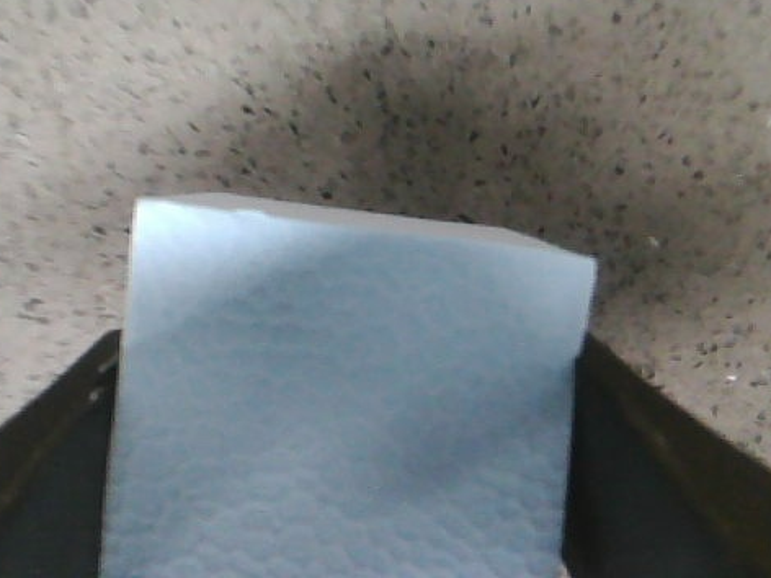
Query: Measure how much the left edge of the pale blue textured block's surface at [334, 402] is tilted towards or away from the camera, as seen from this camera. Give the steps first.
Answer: Normal (right, down, forward): [0.10, 0.12, -0.99]
Result: Towards the camera by 2°
